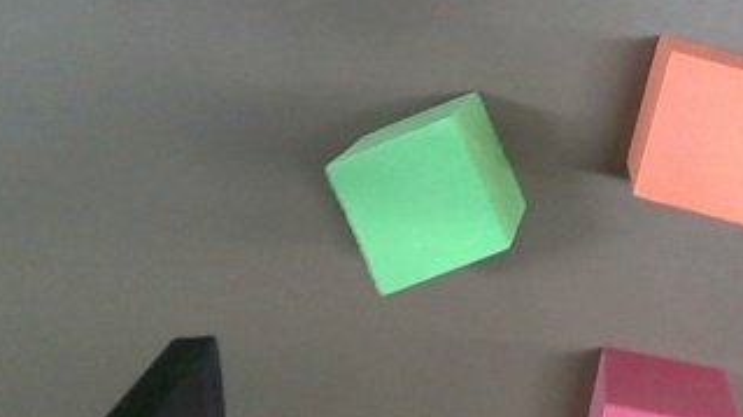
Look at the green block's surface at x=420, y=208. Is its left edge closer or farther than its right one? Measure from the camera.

farther

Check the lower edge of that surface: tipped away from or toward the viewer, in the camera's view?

away

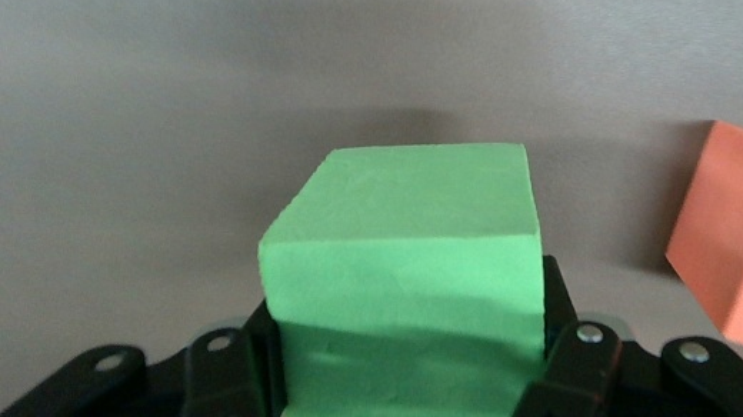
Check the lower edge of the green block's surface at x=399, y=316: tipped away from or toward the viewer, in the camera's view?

away

